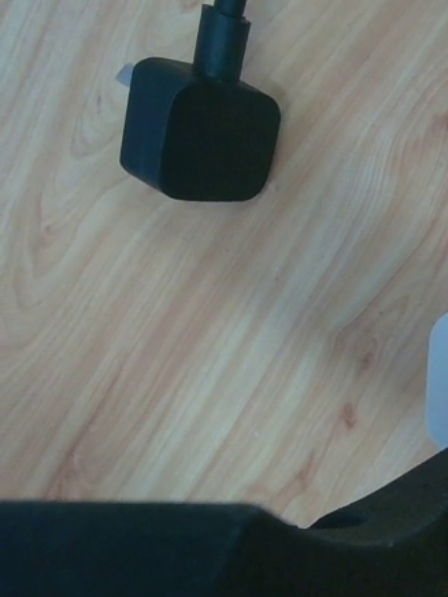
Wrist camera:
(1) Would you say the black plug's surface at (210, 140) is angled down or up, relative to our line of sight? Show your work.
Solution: Normal (right, down, forward): x=0.59, y=0.41, z=-0.70
Result: down
